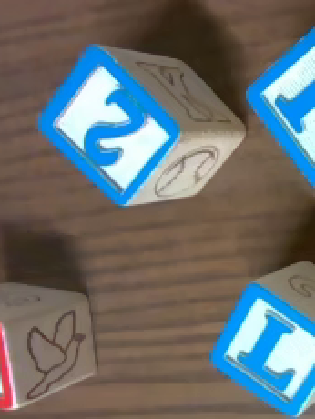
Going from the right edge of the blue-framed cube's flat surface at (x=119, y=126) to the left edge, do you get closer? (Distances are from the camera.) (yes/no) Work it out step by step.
Normal (right, down, forward): x=-0.61, y=0.16, z=-0.77
Result: no
